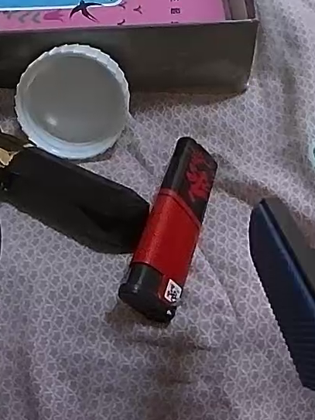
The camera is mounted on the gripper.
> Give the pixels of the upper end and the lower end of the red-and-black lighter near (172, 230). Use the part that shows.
(199, 140) and (143, 319)
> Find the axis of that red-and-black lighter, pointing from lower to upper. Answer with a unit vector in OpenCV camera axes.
[0.26, -0.78, 0.57]
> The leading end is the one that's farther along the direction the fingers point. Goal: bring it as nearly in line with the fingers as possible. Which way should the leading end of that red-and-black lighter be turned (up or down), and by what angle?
turn it 25° down
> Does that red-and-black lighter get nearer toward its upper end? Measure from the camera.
no
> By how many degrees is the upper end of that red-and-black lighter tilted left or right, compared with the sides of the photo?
17° right
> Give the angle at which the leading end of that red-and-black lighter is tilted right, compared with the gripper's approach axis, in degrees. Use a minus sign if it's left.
19
